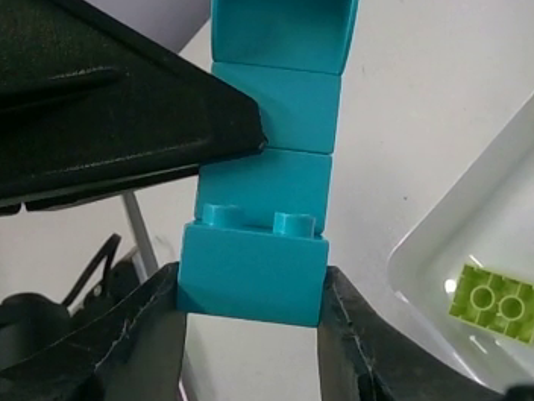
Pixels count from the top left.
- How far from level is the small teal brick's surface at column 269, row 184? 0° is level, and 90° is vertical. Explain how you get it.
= Normal (right, down, forward): (0.03, 0.03, -1.00)
Up: (-0.65, -0.23, -0.73)
Result: 46 deg
